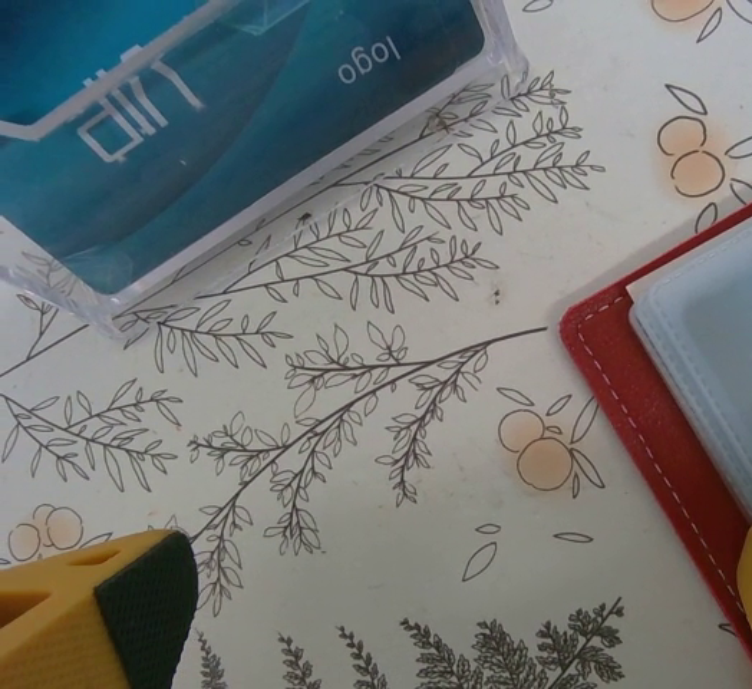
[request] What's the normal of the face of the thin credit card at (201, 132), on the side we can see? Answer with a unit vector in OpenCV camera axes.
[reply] (0.23, 0.67, -0.71)
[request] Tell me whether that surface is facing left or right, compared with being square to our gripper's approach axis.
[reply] right
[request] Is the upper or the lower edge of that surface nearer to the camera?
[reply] upper
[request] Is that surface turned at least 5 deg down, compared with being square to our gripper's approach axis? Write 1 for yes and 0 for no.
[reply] 1
